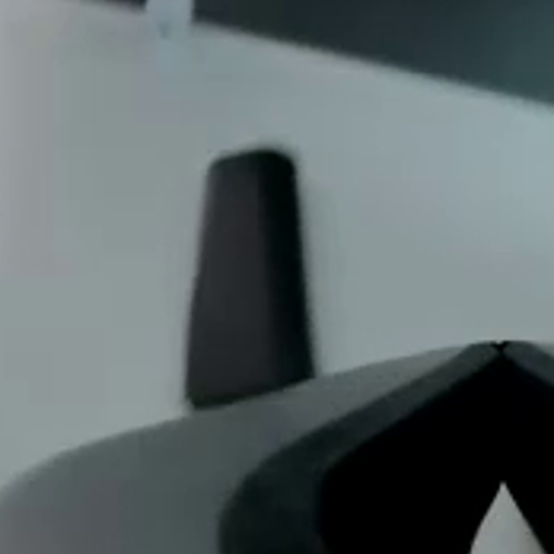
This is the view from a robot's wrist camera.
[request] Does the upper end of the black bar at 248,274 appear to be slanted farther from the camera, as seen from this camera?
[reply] yes
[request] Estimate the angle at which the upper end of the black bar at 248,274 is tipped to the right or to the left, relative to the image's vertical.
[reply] 1 deg right
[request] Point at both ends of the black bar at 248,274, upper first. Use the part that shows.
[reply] 254,148 and 251,405
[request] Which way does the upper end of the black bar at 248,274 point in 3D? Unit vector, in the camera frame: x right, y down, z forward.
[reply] x=-0.03, y=-0.83, z=0.55
